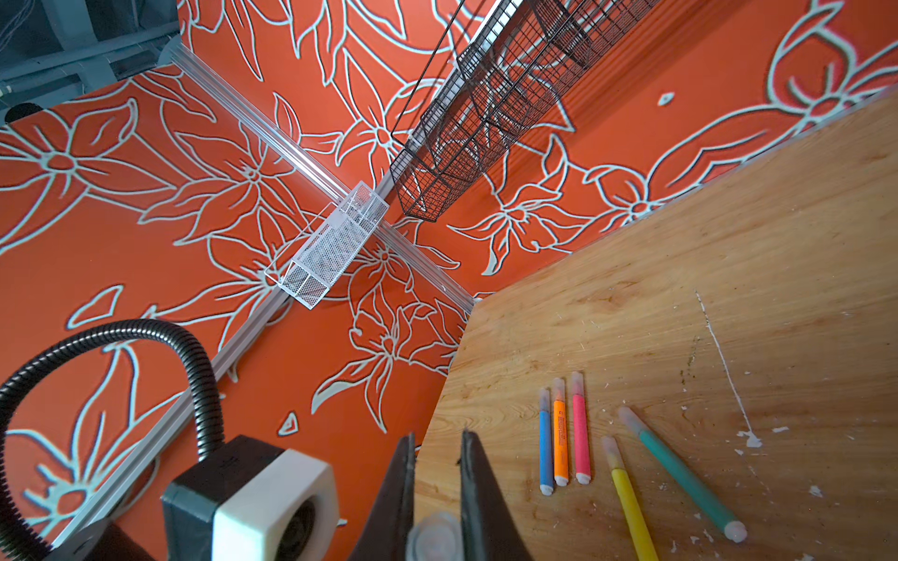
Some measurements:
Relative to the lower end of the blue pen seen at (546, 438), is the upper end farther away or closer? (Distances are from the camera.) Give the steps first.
Ends: upper (545, 388); lower (547, 495)
Axis, lower to upper (right, down, forward): (0.22, -0.59, 0.77)
Result: farther away

